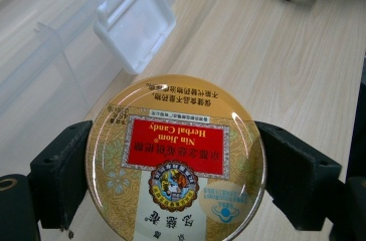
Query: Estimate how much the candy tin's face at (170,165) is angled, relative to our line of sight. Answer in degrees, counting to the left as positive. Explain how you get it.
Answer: Normal (right, down, forward): (0.16, -0.31, -0.94)
Result: -6
